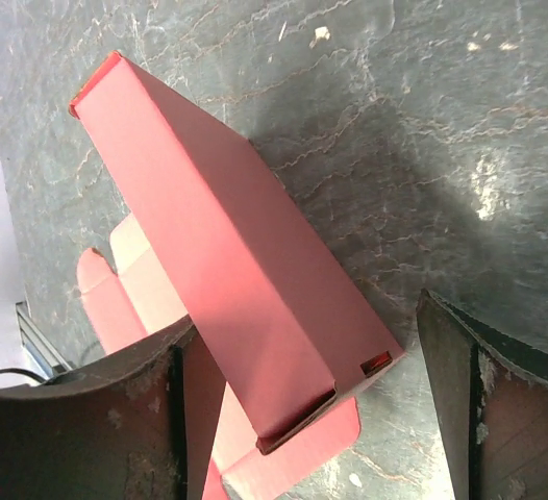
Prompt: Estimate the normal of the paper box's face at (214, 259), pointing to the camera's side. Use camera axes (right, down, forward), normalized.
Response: [-0.39, -0.15, -0.91]

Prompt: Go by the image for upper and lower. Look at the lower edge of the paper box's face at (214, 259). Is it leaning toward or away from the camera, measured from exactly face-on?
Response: Toward

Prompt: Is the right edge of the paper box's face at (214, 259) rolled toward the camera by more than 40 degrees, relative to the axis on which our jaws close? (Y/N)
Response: N

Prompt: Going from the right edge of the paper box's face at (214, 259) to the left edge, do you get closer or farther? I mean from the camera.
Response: Farther

